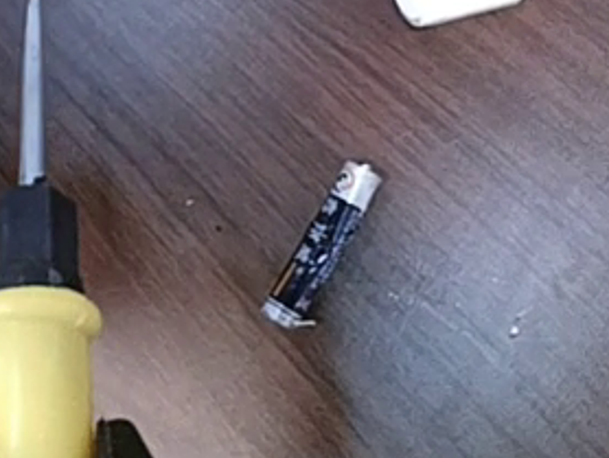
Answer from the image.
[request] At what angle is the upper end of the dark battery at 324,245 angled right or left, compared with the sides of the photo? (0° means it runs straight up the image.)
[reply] right by 30°
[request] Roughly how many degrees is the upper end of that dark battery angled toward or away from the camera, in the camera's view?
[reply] away from the camera by 3°
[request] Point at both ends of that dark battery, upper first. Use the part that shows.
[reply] 369,165 and 276,323
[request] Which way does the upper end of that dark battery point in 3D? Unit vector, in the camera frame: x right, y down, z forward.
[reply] x=0.51, y=-0.86, z=0.06
